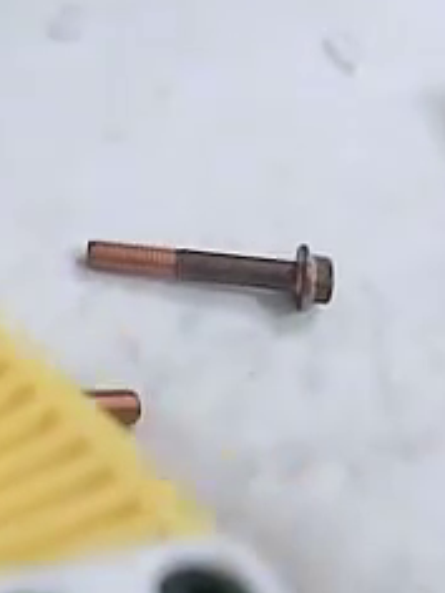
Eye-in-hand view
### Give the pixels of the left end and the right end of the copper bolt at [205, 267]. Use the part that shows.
[86, 253] and [333, 282]

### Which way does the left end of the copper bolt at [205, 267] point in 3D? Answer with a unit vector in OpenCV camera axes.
x=-0.98, y=-0.08, z=-0.17

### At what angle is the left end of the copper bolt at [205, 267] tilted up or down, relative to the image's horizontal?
7° up.

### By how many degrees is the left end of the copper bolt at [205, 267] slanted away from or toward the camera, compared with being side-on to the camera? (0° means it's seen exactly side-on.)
9° toward.

